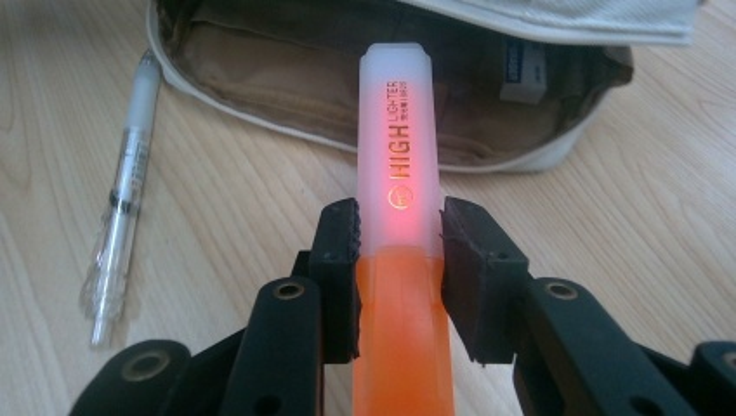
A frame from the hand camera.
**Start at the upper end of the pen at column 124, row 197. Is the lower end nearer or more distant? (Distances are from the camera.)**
Nearer.

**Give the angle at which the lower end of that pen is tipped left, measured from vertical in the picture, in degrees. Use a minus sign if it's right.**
11

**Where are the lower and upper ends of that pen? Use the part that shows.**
column 94, row 347 and column 153, row 56

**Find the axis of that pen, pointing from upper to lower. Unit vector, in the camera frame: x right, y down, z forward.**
(0.05, 0.93, -0.36)

